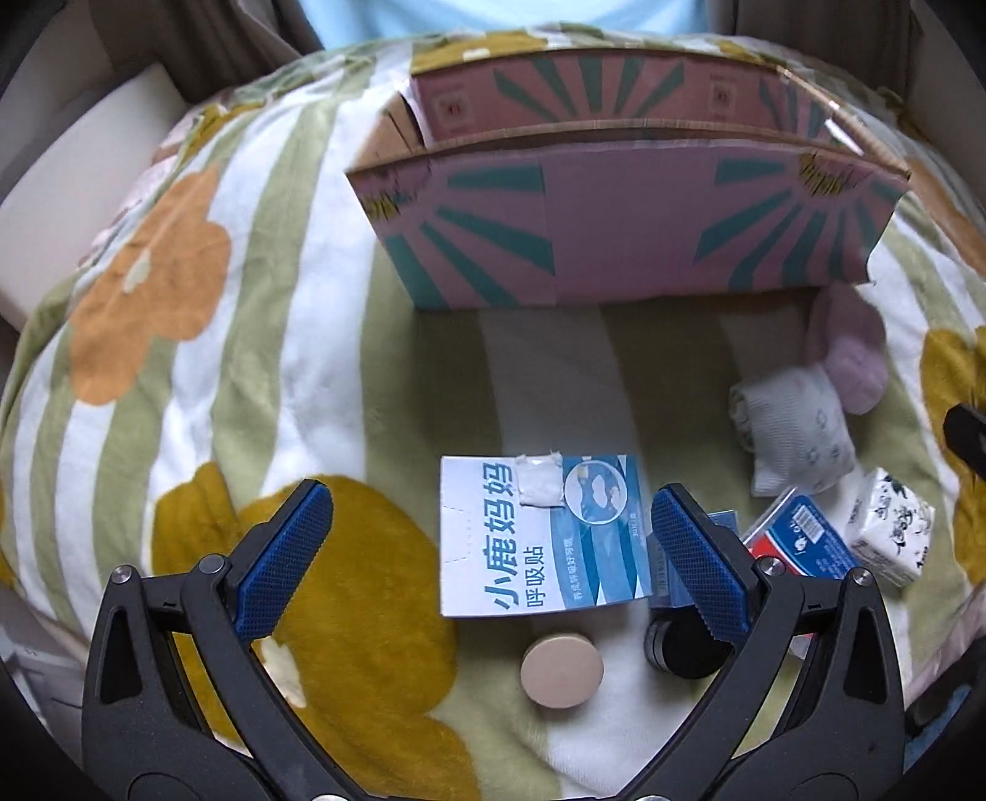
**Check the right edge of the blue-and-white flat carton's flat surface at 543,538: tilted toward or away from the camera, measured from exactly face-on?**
Away.

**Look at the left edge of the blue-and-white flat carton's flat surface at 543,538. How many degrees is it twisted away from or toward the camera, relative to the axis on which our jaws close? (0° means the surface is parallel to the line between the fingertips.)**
6° toward.

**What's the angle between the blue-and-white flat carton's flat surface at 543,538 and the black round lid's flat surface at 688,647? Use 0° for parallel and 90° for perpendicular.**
15°.

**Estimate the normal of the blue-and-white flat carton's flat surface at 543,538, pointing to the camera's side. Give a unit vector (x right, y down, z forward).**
(0.11, -0.46, -0.88)

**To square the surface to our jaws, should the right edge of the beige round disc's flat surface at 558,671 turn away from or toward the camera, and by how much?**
Turn it 7° away from the camera.

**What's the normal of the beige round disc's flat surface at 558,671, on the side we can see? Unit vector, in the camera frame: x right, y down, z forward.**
(-0.12, -0.41, -0.91)

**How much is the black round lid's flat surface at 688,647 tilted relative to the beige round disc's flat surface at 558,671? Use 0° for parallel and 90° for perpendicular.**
6°.

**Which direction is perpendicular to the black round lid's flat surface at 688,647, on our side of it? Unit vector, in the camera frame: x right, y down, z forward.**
(-0.15, -0.49, -0.86)

